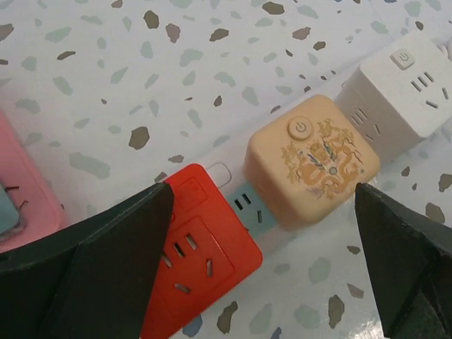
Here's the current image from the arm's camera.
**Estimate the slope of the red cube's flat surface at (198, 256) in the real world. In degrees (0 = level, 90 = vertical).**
0 deg.

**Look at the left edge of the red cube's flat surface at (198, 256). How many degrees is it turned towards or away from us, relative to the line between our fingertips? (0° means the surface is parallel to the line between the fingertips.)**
8 deg towards us.

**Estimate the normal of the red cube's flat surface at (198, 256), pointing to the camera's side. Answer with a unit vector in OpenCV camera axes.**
x=0.01, y=-0.28, z=-0.96

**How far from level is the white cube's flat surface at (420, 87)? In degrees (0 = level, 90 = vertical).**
2 deg.

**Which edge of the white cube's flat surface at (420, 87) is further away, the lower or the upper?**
The upper edge.

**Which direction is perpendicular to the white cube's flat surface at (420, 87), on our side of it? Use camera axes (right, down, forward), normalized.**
x=0.02, y=-0.26, z=-0.97

